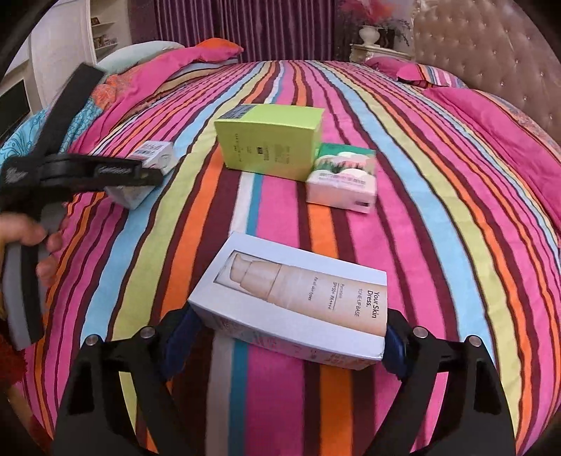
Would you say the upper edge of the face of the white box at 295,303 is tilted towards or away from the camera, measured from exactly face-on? away
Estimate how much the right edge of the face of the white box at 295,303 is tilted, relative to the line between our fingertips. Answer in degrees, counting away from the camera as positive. 2
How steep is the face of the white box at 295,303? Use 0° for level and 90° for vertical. 8 degrees
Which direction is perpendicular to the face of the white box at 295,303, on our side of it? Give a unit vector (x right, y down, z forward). [0.02, -0.72, -0.70]
